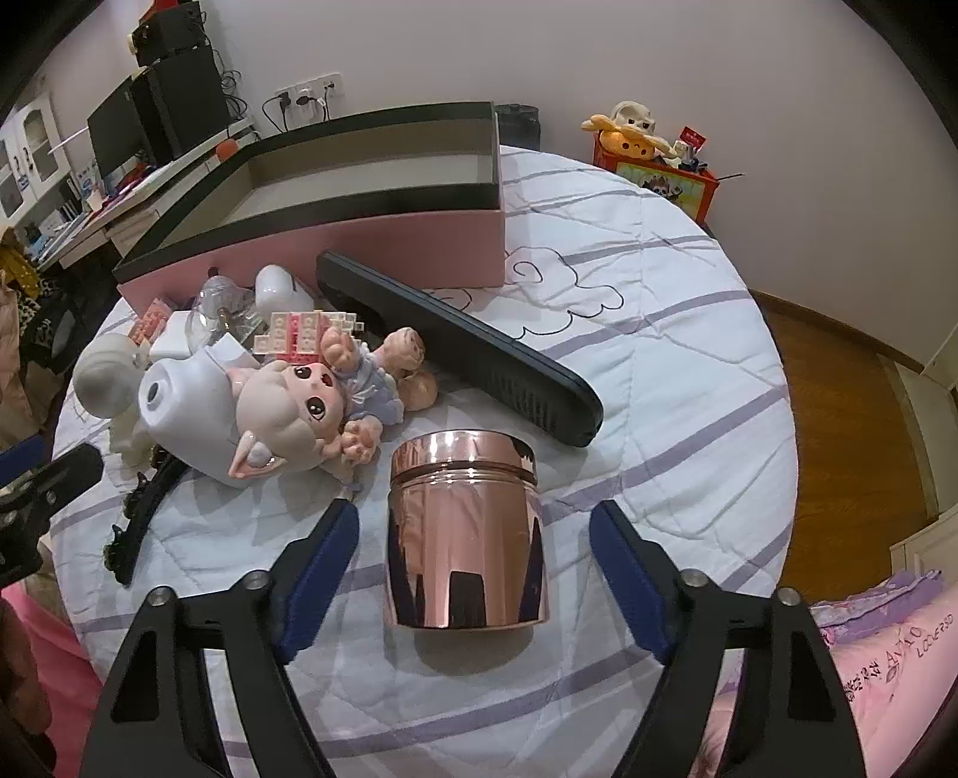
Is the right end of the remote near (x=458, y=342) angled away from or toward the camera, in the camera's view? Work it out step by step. Ends: right (x=601, y=427); left (x=313, y=264)
Axis, left to right (right, down, forward): x=0.80, y=0.50, z=-0.34
Result: toward
